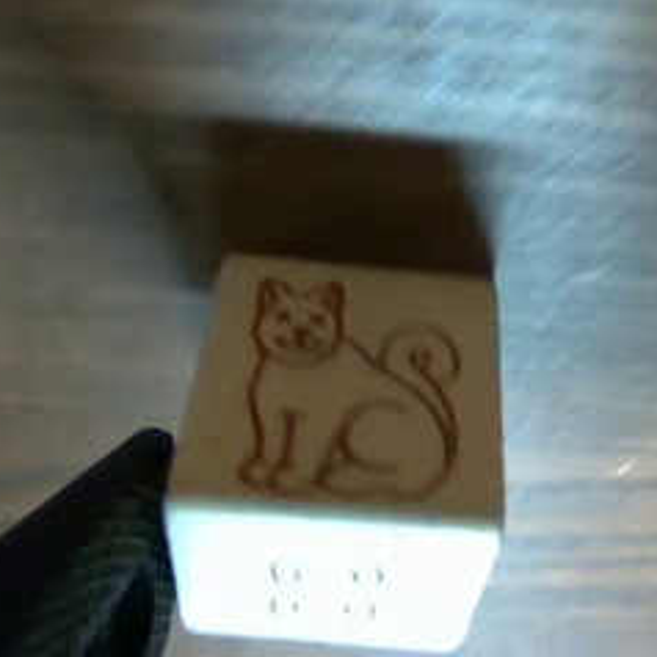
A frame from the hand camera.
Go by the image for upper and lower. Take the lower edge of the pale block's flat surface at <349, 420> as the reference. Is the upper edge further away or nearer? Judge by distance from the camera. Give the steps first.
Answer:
Normal (right, down, forward): (0.01, -0.53, -0.85)
Result: Further away
